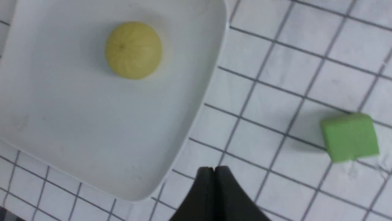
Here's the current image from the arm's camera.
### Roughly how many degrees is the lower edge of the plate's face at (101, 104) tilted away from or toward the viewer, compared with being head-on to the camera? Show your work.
Normal (right, down, forward): [-0.24, 0.07, -0.97]
Result: 4 degrees away from the viewer.

